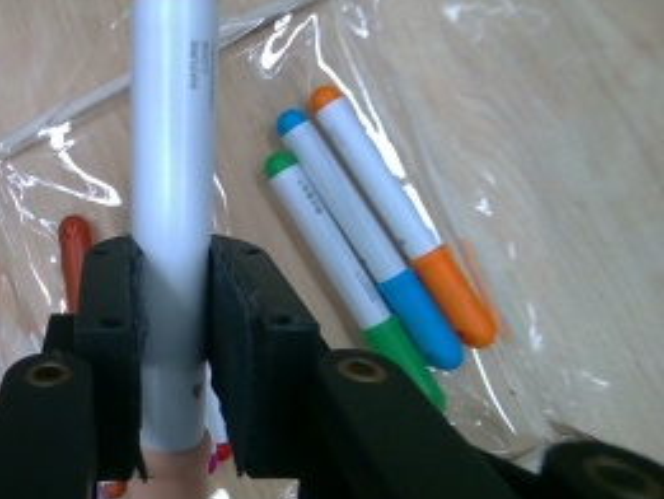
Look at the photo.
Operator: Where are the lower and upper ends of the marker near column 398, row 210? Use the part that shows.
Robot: column 487, row 344 and column 316, row 89
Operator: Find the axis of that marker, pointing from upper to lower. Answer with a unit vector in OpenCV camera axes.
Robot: x=0.52, y=0.86, z=0.04
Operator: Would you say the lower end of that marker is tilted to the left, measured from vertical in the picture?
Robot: no
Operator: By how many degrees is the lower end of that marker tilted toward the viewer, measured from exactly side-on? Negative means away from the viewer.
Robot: -2
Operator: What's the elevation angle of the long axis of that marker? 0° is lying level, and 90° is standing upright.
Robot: 1 degree
